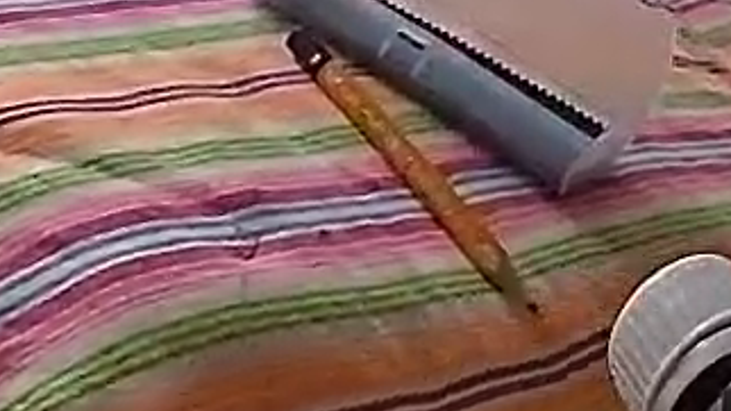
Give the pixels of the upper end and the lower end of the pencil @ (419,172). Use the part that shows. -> (295,31) and (537,318)
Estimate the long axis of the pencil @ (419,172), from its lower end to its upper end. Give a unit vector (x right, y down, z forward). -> x=-0.52, y=-0.63, z=0.58
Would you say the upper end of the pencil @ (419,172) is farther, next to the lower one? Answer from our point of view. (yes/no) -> Yes
